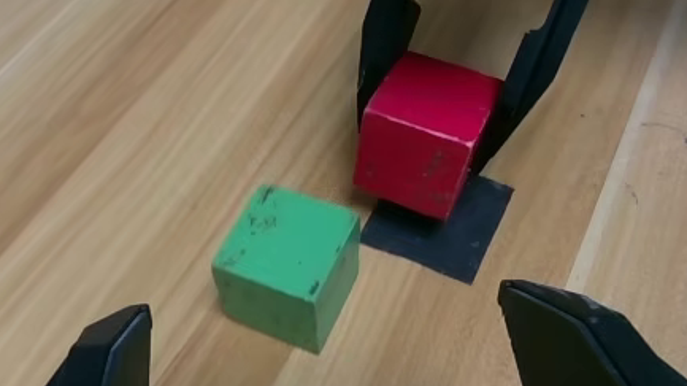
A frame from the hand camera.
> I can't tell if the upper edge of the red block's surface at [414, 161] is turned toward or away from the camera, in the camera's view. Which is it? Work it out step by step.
Normal (right, down, forward): x=-0.41, y=0.64, z=-0.64
Result: toward
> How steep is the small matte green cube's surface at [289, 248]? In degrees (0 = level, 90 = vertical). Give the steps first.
Normal (right, down, forward): x=0.02, y=-0.62, z=-0.79
Up: x=0.02, y=-0.64, z=-0.77
Result: 2 deg
